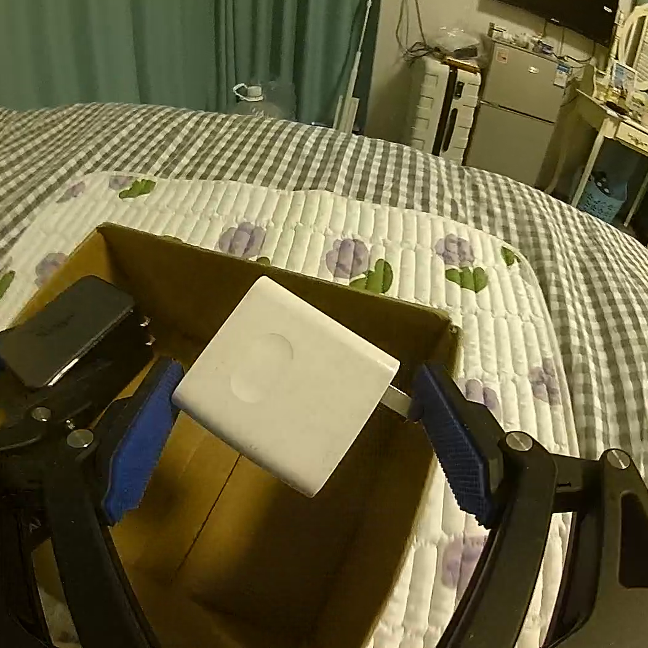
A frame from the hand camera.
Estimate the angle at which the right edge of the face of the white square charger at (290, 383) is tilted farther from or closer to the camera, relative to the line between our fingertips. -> Farther by 3°.
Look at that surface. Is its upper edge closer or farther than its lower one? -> Farther.
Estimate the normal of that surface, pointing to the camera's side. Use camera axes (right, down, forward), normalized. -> [0.11, -0.30, -0.95]
